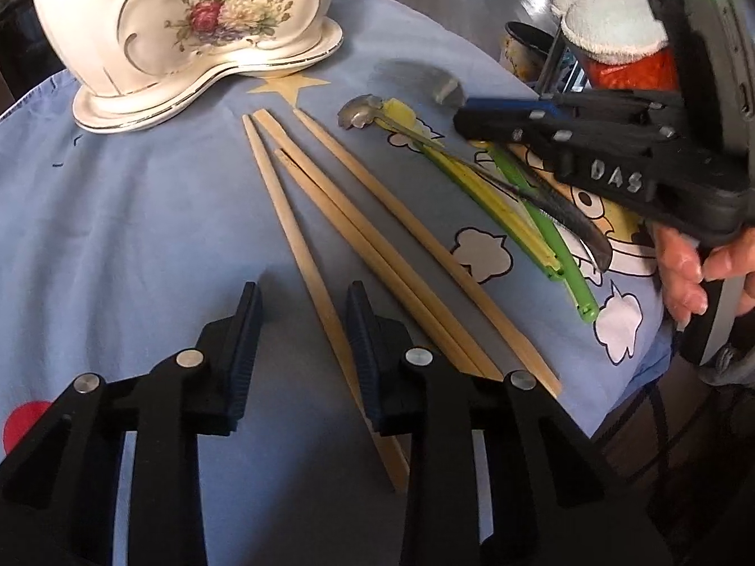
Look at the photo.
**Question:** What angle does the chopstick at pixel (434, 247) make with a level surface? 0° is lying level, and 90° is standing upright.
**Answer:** 1°.

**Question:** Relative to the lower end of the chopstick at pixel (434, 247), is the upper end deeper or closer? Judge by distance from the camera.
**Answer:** Deeper.

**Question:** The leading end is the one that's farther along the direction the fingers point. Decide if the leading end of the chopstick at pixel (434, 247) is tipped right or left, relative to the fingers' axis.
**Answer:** Left.

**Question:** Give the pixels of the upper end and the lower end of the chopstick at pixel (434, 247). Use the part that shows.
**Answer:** (293, 108) and (559, 393)

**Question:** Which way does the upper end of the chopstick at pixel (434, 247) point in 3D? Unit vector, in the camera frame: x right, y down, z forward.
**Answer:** (-0.63, -0.75, 0.23)

